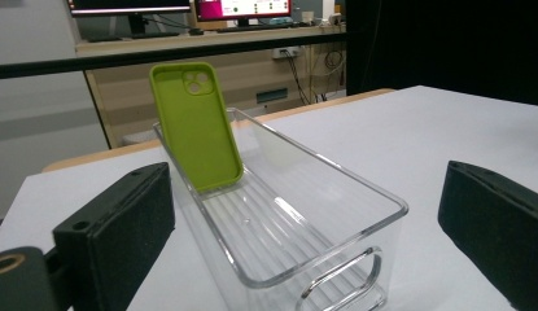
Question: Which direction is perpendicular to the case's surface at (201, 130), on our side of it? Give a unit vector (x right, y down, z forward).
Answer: (0.33, -0.28, -0.90)

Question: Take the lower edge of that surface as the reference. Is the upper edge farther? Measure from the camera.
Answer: yes

